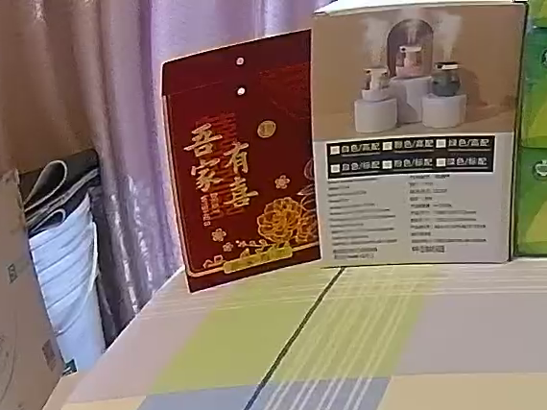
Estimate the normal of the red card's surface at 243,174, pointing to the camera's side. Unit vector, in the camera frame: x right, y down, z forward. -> x=0.01, y=0.32, z=-0.95
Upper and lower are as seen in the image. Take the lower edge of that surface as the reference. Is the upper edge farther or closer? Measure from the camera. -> closer
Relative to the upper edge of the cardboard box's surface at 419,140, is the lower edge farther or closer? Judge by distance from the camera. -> farther
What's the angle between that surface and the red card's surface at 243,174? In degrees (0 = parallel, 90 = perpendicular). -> 21 degrees
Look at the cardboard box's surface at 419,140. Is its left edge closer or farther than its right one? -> farther
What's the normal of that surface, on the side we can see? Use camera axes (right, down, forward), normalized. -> x=-0.36, y=0.30, z=-0.88
